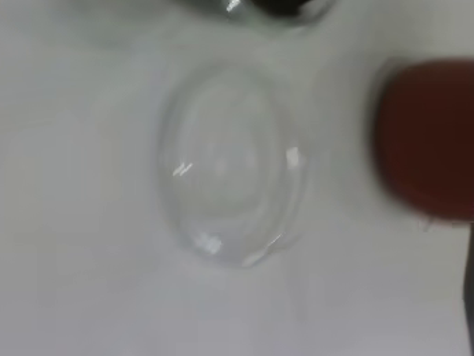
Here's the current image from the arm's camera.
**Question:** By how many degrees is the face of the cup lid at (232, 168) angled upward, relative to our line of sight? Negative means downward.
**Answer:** -5

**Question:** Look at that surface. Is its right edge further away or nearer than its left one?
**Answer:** further away

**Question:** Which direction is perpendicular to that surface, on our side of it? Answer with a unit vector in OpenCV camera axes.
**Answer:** (0.75, 0.07, -0.66)

